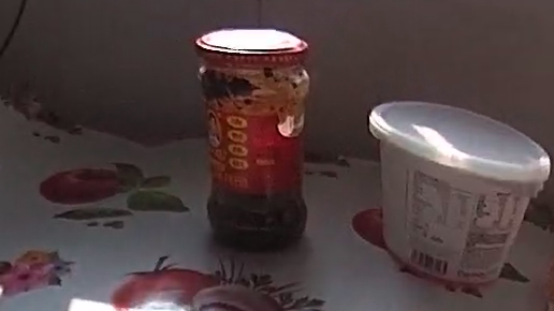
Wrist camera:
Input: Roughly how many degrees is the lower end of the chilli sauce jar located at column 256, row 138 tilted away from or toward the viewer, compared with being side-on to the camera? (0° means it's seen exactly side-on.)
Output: Away by 20°
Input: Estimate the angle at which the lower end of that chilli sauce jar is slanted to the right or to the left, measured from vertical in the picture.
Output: 0°
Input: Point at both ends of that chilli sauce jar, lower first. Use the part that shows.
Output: column 254, row 250 and column 253, row 28
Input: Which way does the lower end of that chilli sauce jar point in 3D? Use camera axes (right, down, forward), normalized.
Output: [-0.05, 0.93, 0.36]
